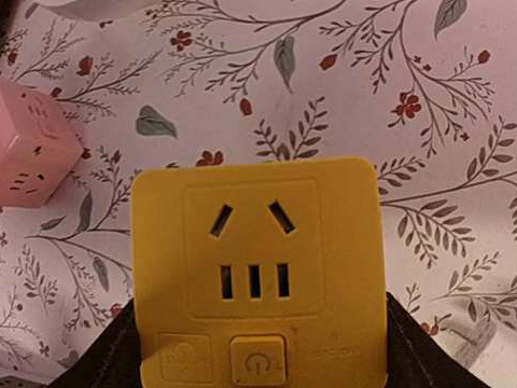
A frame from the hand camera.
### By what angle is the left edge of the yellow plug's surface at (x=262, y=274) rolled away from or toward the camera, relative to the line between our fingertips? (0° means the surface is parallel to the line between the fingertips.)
Away by 4 deg.

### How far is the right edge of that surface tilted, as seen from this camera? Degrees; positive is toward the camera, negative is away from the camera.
4

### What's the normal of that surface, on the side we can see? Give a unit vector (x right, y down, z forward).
x=-0.09, y=-0.08, z=-0.99

